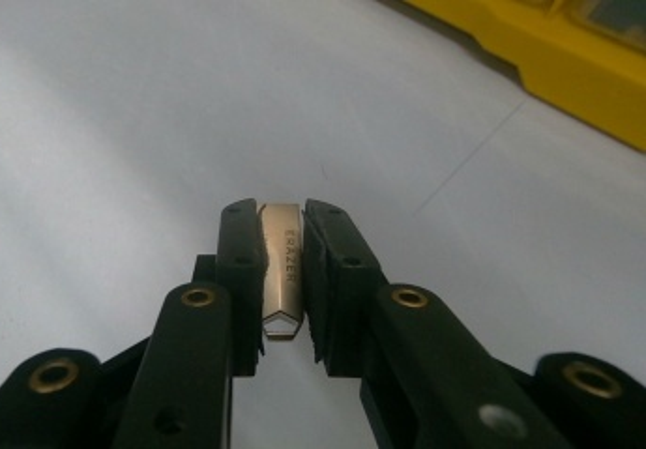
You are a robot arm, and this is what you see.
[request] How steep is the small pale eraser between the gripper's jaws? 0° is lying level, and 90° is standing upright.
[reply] 1°
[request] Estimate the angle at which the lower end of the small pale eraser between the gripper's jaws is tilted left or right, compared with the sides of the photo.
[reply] right by 1°
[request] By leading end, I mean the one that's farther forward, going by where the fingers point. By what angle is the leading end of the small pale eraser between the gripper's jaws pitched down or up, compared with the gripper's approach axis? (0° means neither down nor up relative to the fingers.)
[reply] up by 45°
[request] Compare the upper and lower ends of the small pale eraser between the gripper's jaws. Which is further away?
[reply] the upper end
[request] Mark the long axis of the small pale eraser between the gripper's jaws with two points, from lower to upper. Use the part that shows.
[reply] <285, 339> and <282, 202>
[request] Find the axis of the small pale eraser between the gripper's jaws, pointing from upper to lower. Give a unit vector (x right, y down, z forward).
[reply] [0.06, 0.89, -0.45]
